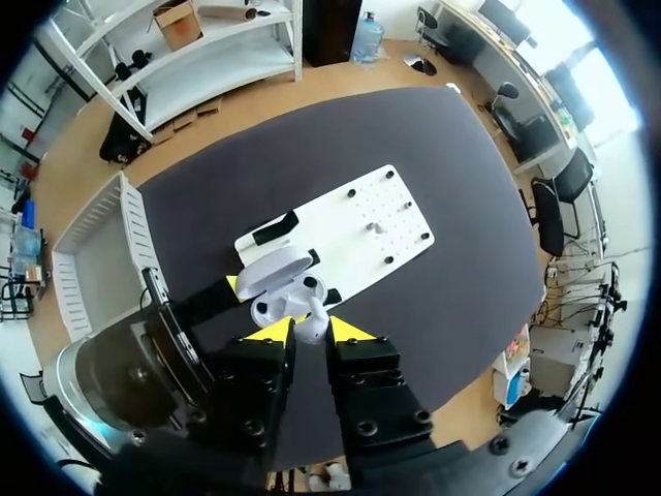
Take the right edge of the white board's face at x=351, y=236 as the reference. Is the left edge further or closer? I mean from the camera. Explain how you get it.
Normal (right, down, forward): [0.13, -0.11, -0.99]
Result: closer
